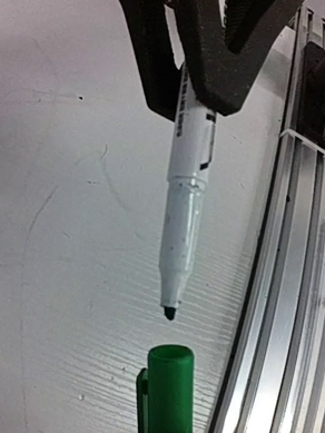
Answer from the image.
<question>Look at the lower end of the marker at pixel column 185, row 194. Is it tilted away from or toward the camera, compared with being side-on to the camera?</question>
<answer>Toward</answer>
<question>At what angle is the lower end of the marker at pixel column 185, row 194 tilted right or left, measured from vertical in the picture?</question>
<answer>Left by 7°</answer>
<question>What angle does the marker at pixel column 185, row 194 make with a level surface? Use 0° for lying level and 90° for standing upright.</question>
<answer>20°</answer>
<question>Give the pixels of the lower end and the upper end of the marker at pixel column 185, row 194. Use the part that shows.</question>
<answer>column 169, row 319 and column 201, row 68</answer>
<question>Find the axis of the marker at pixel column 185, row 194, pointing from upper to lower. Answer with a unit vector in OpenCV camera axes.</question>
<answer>x=-0.13, y=0.98, z=-0.13</answer>
